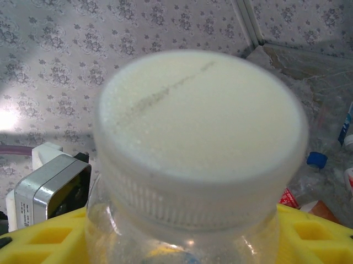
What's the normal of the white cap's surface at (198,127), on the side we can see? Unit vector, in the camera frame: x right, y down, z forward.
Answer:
(0.06, -0.56, -0.83)
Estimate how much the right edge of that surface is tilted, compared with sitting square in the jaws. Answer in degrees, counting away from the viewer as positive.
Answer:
5
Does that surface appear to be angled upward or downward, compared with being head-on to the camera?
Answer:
Up.
